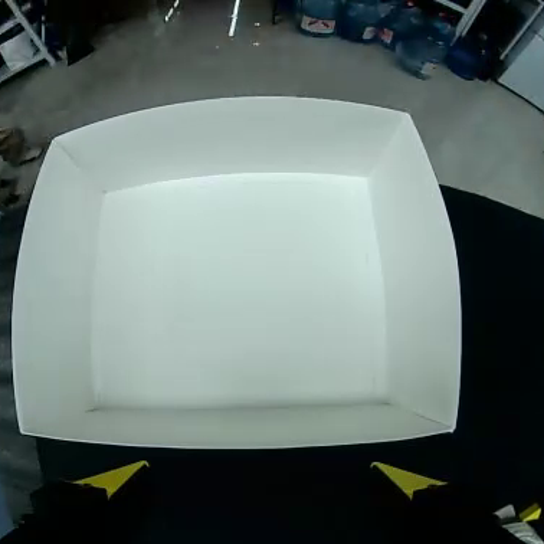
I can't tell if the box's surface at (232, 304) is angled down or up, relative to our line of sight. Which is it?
Up
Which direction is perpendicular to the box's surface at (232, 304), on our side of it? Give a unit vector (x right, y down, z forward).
(0.04, -0.26, -0.97)
